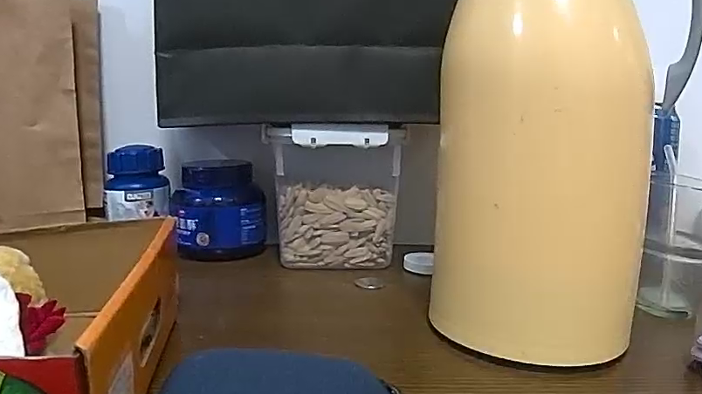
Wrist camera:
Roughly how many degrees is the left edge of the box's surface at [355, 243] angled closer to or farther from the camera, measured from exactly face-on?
6 degrees closer to the camera

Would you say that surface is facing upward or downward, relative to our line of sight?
downward

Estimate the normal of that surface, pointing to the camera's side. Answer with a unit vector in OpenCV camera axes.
[0.10, 0.14, -0.99]

